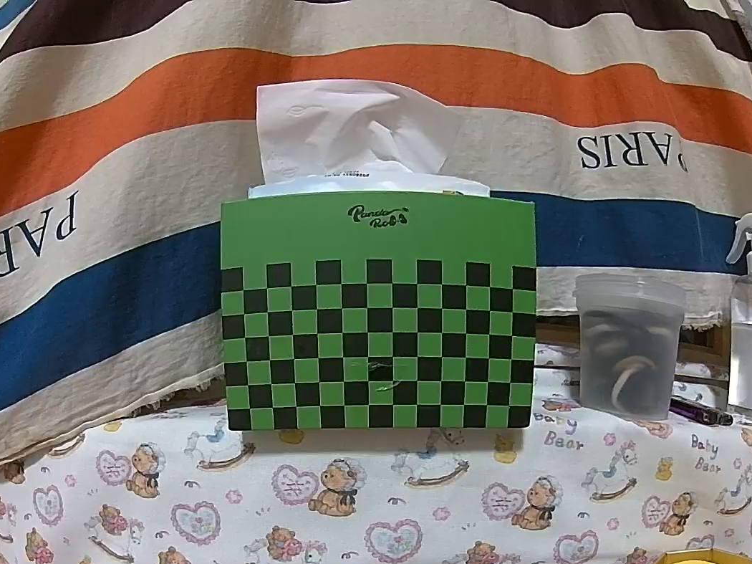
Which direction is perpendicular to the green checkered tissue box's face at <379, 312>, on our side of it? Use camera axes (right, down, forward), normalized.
x=0.03, y=-0.08, z=-1.00
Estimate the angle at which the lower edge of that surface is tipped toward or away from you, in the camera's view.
toward by 1 deg
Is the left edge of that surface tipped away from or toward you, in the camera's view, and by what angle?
toward by 2 deg
